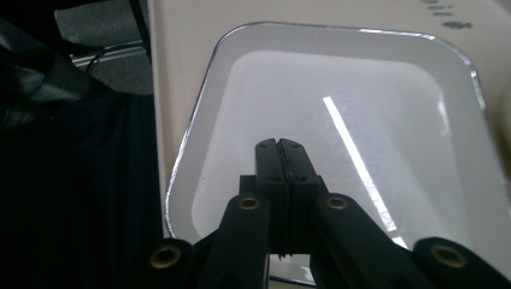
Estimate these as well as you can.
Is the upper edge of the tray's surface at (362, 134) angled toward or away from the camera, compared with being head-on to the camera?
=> away
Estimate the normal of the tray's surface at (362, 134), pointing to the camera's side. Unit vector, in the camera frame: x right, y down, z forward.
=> (-0.05, -0.47, -0.88)
